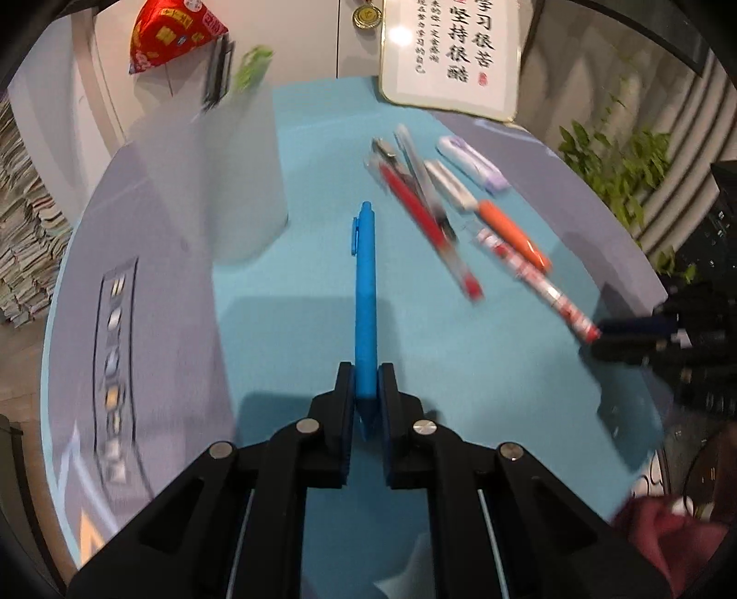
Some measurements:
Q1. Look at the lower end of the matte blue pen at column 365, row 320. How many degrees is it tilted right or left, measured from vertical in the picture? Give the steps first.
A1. Ends: lower column 368, row 439; upper column 363, row 201
Result: 1° right

